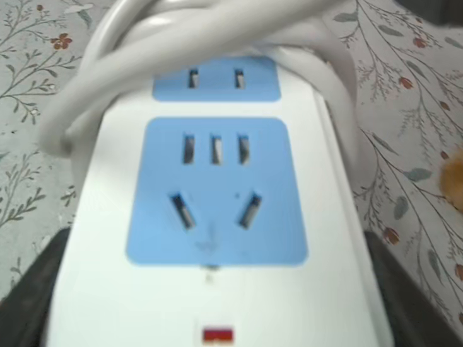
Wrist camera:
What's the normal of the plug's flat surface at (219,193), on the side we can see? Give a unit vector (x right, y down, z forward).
(0.06, -0.56, -0.83)

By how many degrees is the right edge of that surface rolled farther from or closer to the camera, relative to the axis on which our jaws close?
2° farther from the camera

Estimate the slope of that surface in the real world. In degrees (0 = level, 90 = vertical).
10°

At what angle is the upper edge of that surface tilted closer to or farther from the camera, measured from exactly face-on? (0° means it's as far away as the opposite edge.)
32° farther from the camera

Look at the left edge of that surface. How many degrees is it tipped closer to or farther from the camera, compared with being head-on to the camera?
3° closer to the camera

